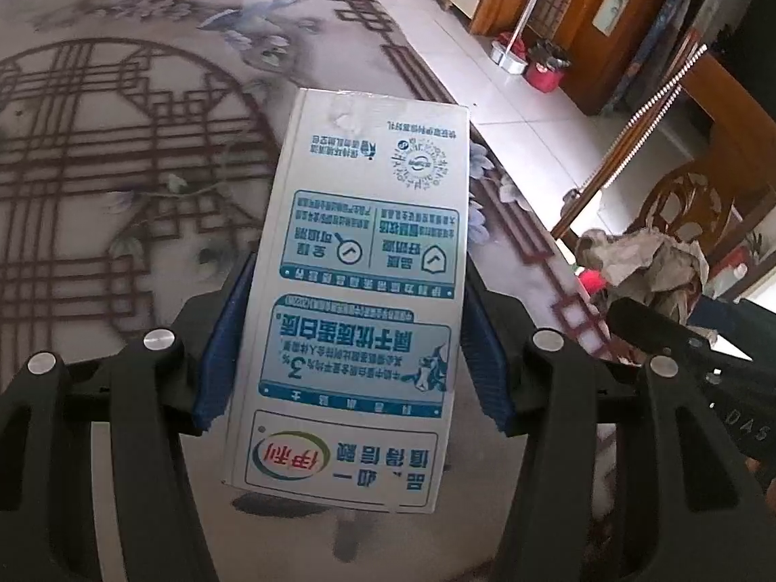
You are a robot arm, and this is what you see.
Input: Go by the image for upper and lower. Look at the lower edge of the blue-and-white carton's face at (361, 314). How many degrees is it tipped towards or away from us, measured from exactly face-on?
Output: 5 deg towards us
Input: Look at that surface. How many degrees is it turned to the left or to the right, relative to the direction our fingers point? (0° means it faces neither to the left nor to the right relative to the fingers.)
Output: 0 deg
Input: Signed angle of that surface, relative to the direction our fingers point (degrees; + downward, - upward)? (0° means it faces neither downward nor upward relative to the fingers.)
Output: -42
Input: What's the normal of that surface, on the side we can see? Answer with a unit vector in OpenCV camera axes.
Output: x=0.09, y=-0.15, z=-0.99
